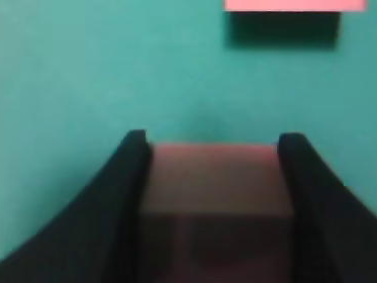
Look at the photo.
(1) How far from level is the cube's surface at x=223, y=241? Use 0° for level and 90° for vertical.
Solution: 9°
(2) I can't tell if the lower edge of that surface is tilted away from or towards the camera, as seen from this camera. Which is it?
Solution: away
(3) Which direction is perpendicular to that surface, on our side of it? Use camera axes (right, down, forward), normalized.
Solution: x=-0.04, y=0.32, z=-0.95
